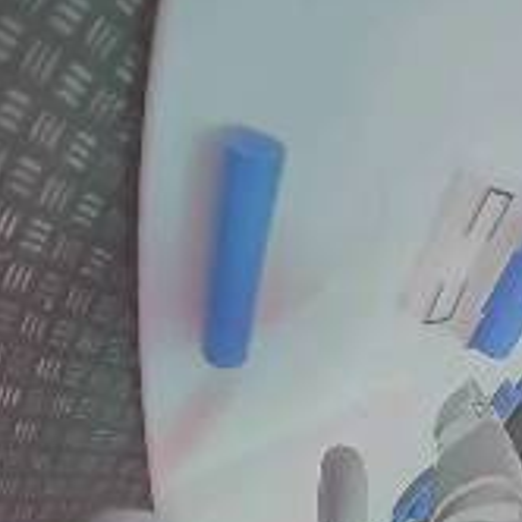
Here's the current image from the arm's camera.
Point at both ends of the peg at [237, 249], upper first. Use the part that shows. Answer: [259, 130] and [221, 366]
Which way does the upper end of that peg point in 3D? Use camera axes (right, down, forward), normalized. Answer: x=0.18, y=-0.84, z=-0.51
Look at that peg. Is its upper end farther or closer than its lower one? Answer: closer
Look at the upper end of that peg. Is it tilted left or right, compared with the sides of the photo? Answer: right
